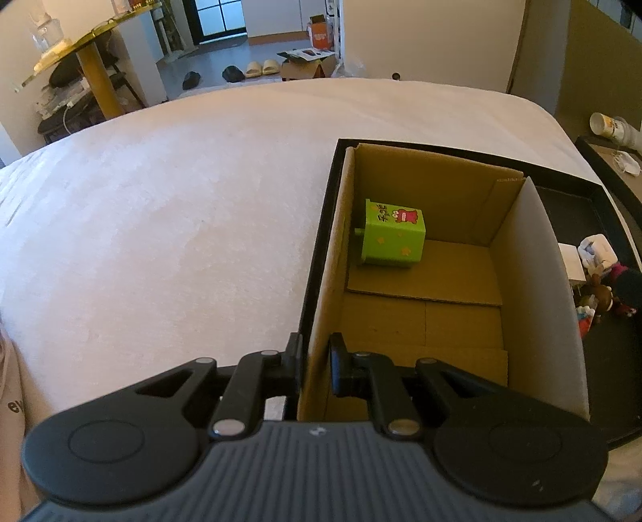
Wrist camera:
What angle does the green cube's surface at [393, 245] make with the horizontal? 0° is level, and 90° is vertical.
62 degrees
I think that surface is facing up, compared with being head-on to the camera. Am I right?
No
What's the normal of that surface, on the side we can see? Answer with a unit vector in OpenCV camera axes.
x=-0.10, y=0.47, z=-0.88
